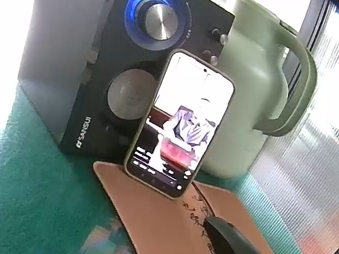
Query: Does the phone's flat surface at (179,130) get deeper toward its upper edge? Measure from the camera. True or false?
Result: false
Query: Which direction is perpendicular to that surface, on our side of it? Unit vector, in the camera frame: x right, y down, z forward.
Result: x=0.11, y=0.21, z=-0.97
